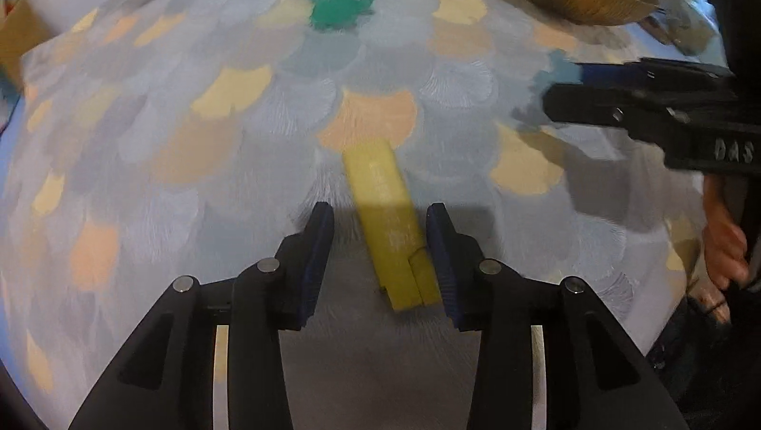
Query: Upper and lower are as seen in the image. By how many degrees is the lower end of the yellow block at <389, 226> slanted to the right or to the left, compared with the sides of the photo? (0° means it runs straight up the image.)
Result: 19° right
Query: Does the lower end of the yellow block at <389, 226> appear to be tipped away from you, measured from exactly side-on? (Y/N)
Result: N
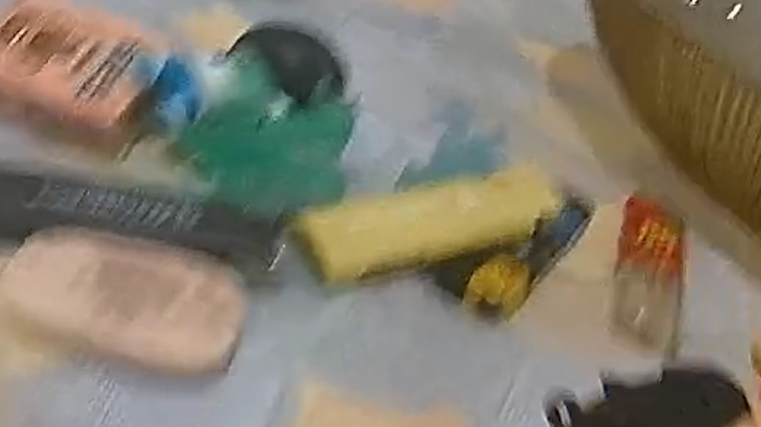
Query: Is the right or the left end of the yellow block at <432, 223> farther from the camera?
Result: right
